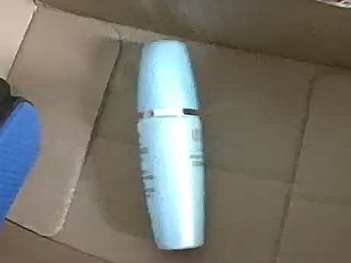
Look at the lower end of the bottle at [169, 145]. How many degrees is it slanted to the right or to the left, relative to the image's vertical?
right by 4 degrees
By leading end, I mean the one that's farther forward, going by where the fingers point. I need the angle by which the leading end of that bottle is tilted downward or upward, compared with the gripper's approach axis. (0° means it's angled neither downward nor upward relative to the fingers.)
up by 50 degrees
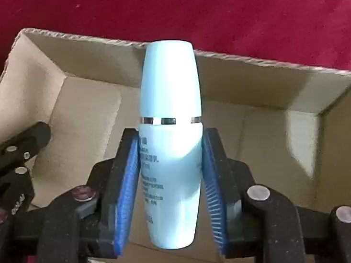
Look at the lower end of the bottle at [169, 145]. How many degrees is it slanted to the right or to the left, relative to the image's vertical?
right by 1 degree
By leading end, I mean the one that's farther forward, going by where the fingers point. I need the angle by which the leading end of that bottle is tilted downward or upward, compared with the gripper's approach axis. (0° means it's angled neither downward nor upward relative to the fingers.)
up by 71 degrees
